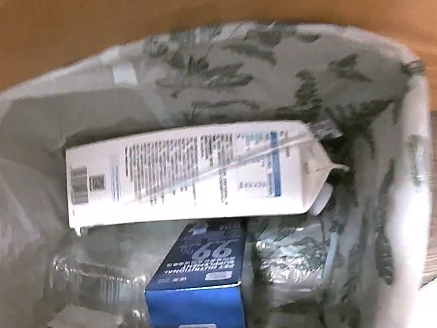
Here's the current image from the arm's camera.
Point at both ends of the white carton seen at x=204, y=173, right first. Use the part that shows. x=345, y=166 and x=64, y=193
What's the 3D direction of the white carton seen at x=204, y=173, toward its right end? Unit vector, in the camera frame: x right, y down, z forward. (0.99, -0.10, -0.10)
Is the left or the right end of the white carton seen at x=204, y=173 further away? the left end
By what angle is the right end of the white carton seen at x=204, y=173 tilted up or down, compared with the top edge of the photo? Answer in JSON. {"direction": "up", "degrees": 6}
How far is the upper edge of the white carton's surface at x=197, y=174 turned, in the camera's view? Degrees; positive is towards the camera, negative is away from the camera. -4
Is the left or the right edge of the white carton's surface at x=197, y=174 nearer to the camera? the right edge
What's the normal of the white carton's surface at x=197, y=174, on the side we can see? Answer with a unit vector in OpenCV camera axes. (-0.11, -0.11, -0.99)
